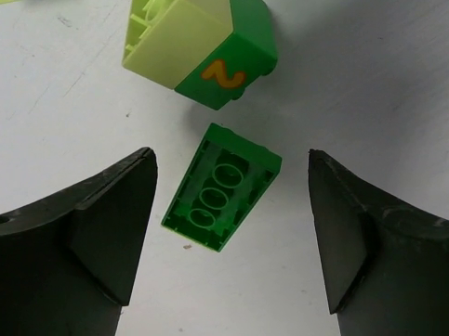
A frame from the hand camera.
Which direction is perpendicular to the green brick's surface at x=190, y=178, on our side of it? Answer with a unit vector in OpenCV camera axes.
[-0.24, 0.66, -0.71]
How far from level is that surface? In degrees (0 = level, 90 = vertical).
2°.
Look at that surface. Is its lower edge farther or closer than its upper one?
Farther.
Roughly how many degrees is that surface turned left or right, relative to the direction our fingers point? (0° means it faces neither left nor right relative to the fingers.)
11° left.
